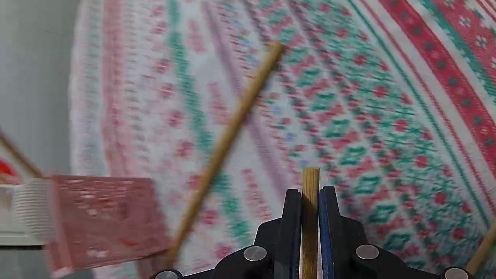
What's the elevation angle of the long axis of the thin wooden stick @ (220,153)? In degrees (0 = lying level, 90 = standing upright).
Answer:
0°
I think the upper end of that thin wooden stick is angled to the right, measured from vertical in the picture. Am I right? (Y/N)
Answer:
Y
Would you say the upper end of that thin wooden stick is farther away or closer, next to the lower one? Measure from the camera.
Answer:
closer
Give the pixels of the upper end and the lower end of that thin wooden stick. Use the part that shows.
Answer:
(280,43) and (167,265)
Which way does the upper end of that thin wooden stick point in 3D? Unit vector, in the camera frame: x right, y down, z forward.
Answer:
x=0.46, y=-0.84, z=-0.27
